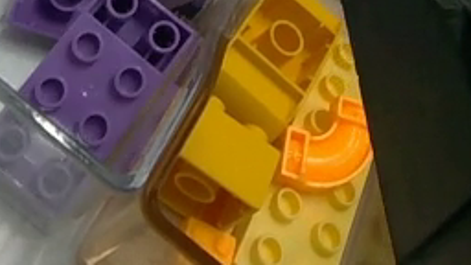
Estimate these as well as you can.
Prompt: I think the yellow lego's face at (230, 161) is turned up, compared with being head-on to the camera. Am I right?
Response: yes

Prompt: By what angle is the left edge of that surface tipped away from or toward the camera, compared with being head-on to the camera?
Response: toward by 27 degrees

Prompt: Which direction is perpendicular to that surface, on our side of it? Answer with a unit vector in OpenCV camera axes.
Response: x=0.43, y=-0.33, z=-0.84

